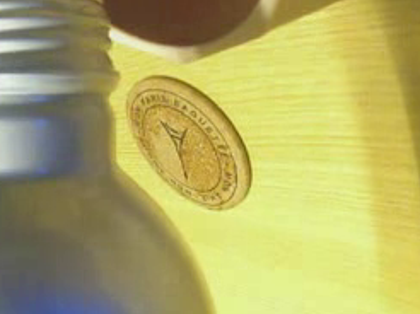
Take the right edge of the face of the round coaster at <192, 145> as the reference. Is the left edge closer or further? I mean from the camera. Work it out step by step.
Normal (right, down, forward): x=-0.65, y=0.46, z=-0.60
Result: Further
